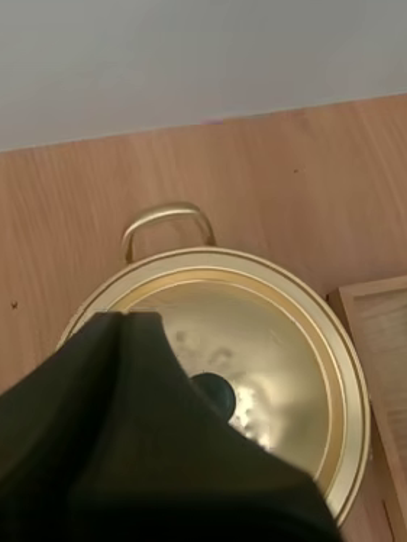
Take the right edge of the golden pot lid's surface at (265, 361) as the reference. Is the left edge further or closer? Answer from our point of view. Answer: closer
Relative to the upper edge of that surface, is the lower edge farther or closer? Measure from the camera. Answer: closer
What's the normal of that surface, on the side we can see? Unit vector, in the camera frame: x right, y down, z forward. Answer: x=0.12, y=-0.29, z=-0.95
